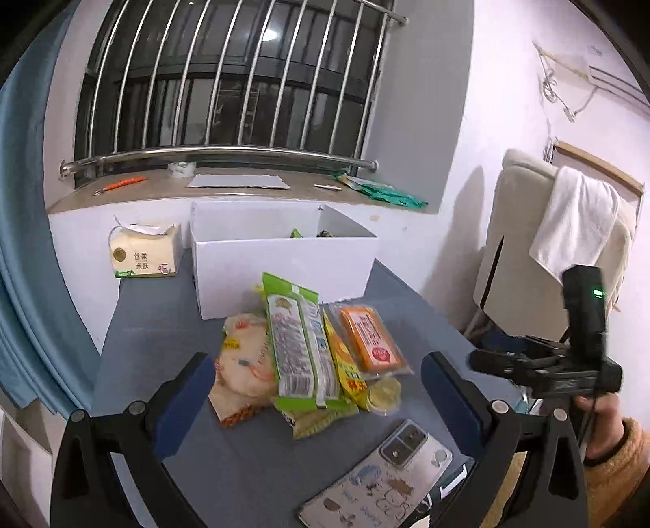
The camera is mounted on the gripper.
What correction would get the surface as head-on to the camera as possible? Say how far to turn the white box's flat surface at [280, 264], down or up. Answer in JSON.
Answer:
{"turn": "up", "degrees": 30}
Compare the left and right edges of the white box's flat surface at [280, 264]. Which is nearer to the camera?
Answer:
The left edge
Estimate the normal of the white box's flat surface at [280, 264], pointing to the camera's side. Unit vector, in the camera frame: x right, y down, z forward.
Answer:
(0.45, 0.48, -0.76)
